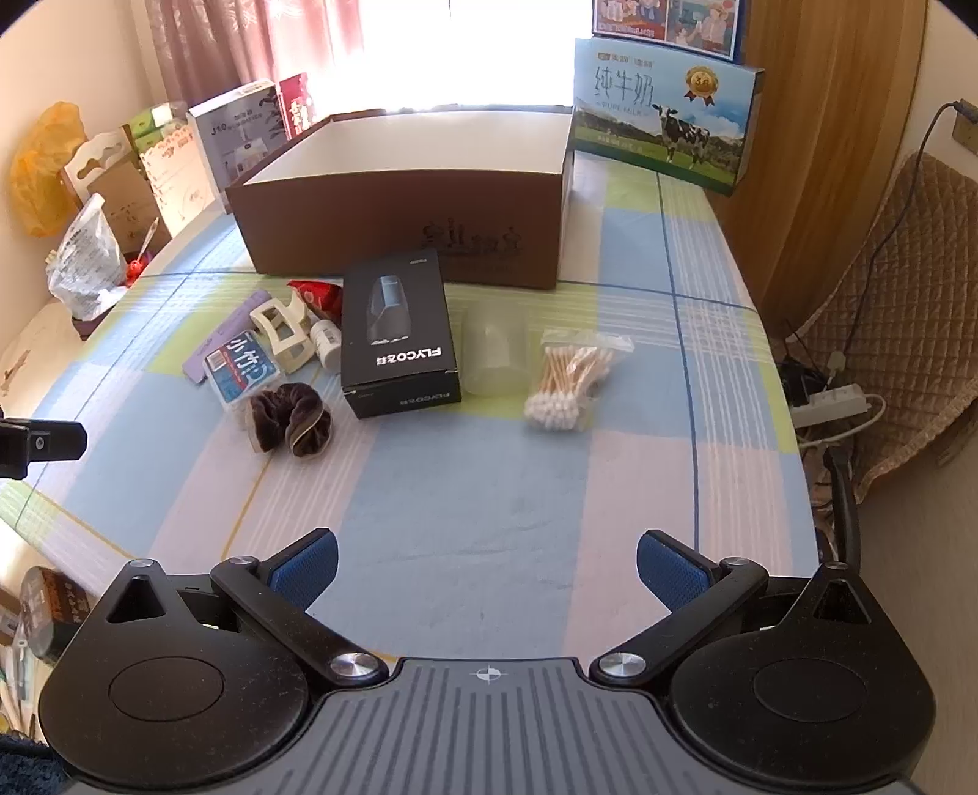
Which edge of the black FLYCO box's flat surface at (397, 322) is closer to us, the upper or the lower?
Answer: the lower edge
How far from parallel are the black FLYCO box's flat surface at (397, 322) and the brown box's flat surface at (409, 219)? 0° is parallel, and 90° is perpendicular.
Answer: 84 deg
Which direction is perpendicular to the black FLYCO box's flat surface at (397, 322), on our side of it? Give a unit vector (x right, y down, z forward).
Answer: (-0.01, -0.52, -0.85)
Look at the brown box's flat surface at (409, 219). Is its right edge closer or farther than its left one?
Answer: closer
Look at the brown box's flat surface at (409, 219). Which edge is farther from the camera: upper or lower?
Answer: the lower edge
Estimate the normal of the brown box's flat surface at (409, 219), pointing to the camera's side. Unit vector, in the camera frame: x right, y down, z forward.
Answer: (-0.21, 0.77, -0.60)
